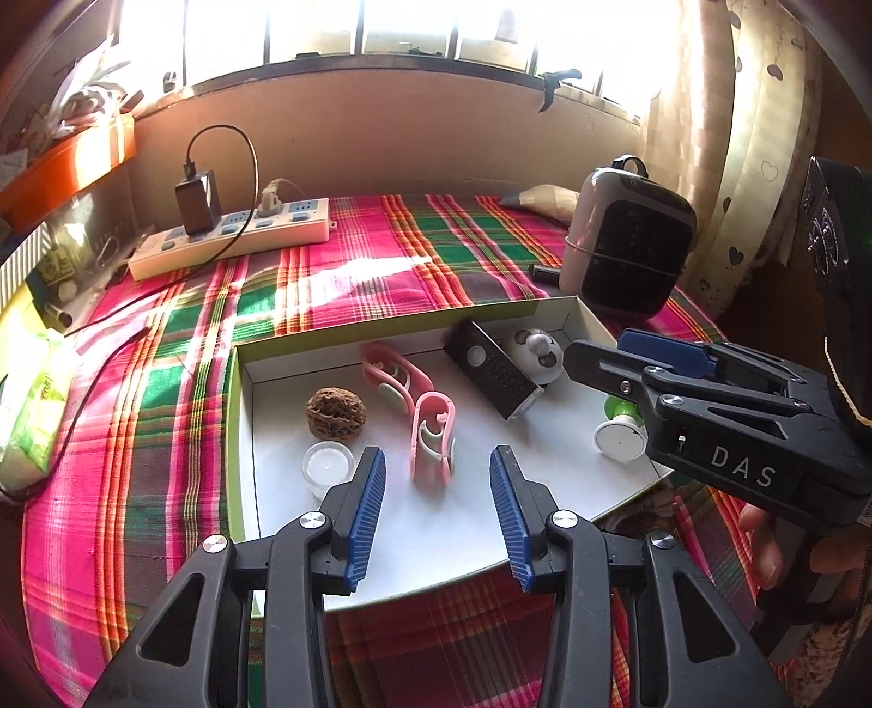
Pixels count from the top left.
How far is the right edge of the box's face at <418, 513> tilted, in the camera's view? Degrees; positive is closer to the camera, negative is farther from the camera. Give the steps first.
Normal (right, down, forward): [0.11, -0.68, -0.73]
Result: -4
